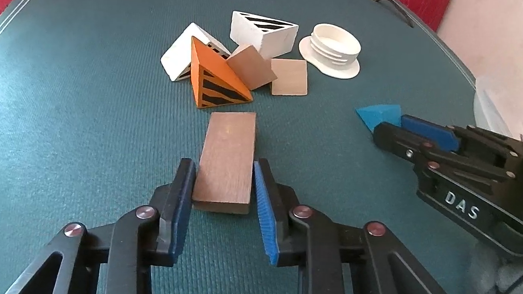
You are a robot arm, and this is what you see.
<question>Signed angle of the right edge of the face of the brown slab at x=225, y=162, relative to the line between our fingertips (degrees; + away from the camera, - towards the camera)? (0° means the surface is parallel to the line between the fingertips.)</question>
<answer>-1</answer>
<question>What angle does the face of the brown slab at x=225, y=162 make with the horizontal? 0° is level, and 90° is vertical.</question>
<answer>10°</answer>
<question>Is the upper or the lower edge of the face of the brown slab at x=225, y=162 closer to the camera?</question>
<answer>the lower edge</answer>
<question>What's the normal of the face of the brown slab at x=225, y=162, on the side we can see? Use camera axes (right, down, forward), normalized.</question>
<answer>x=0.09, y=-0.63, z=-0.77</answer>
